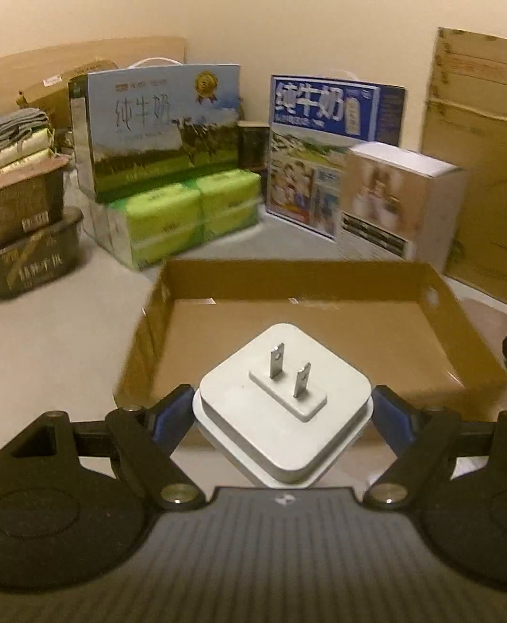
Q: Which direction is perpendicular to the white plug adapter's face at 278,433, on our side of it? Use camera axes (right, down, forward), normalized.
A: (0.00, -0.76, -0.65)
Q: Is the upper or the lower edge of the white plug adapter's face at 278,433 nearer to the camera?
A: Lower
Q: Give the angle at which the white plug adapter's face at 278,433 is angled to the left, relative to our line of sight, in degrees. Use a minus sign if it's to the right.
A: -3
